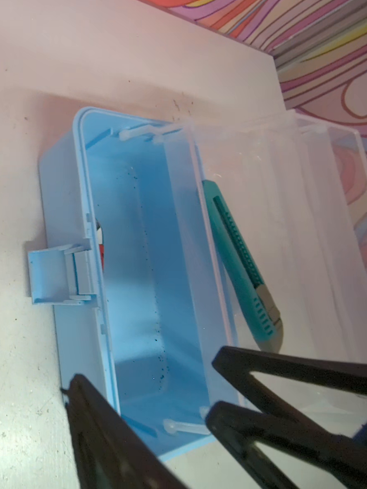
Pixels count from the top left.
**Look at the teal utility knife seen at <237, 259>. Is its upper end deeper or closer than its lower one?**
closer

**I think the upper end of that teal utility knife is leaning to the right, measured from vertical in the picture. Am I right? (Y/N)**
N

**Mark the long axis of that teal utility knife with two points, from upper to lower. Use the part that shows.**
<204, 179> and <276, 352>

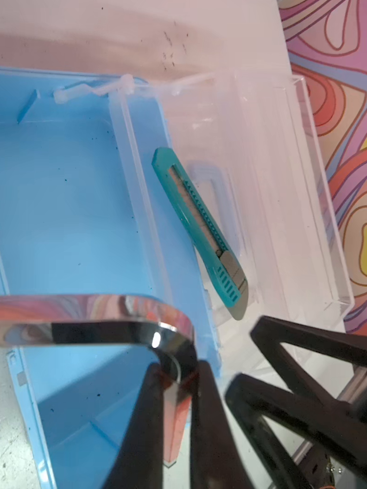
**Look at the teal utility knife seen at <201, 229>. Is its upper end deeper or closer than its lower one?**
closer

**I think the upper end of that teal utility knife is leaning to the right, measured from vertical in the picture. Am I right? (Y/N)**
N

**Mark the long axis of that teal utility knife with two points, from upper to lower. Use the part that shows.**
<157, 148> and <248, 314>

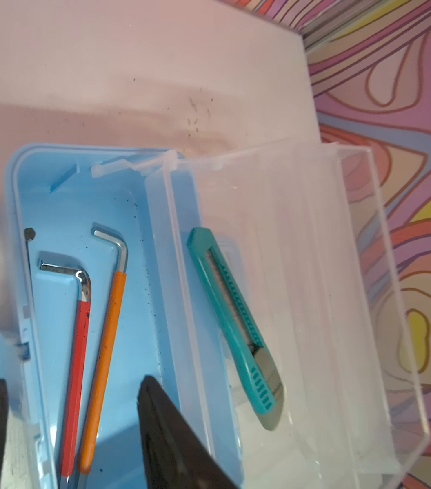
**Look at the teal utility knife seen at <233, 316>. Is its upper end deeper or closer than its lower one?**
closer

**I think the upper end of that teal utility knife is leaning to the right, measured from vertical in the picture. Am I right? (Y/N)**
N

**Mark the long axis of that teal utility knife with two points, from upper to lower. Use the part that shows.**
<196, 228> and <281, 429>

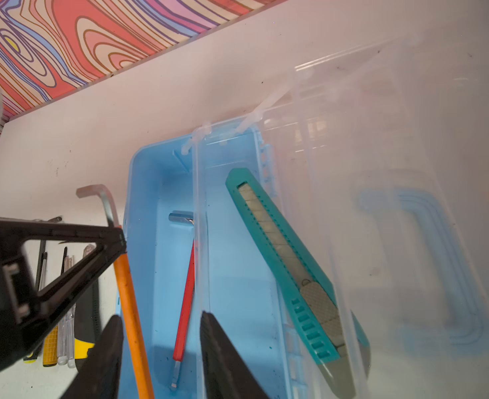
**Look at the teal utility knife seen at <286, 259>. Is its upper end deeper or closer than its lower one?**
deeper

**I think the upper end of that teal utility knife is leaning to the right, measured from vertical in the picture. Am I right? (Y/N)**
N

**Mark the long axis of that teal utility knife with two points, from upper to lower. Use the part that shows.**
<236, 167> and <359, 397>

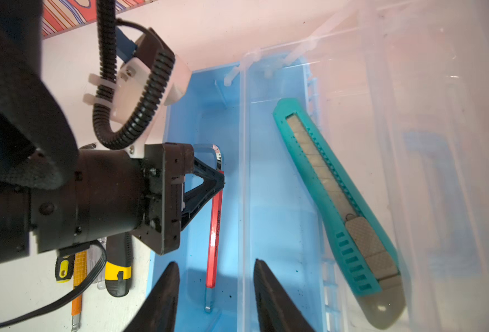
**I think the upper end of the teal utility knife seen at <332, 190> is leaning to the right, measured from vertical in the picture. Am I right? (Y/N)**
N

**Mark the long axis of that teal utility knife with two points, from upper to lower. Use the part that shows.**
<281, 99> and <408, 328>

